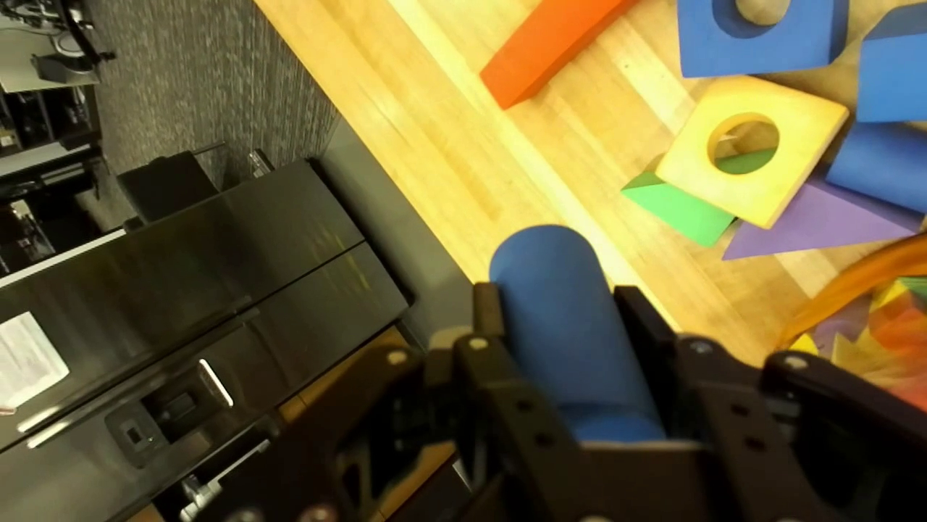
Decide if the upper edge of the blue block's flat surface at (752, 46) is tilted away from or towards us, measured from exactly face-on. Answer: Towards us.
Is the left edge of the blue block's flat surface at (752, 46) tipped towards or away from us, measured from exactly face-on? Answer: Away from us.
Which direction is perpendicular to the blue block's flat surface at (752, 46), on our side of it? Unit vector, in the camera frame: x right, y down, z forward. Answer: [-0.67, 0.45, -0.60]
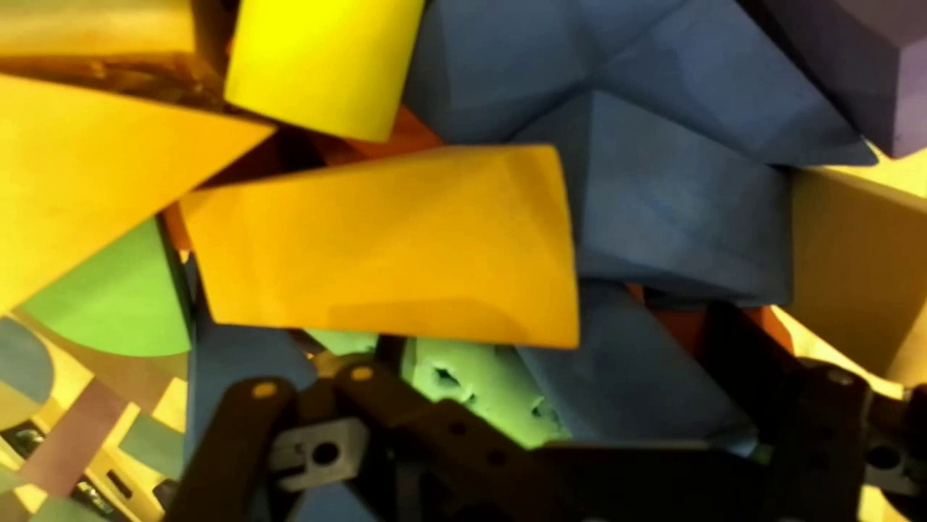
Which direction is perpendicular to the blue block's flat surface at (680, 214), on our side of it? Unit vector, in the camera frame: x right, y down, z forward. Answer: [0.32, -0.02, -0.95]
